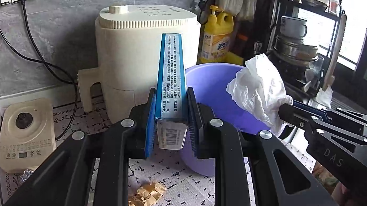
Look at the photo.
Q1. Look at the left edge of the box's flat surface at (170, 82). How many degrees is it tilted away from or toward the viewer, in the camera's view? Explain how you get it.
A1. Normal (right, down, forward): x=0.06, y=-0.54, z=-0.84
Result: 0 deg

